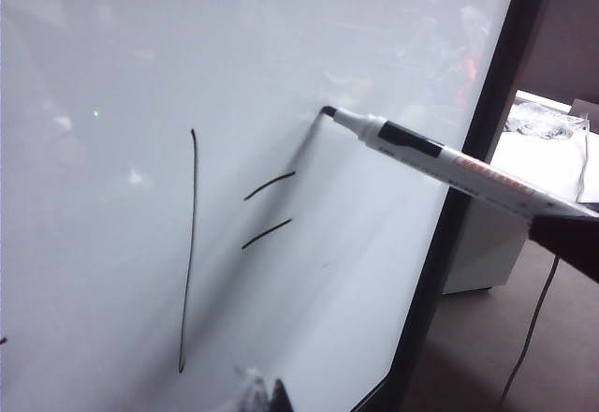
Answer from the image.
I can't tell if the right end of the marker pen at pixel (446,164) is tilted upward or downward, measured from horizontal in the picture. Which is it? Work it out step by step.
Ends: right (590,229); left (322,108)
Result: Down.

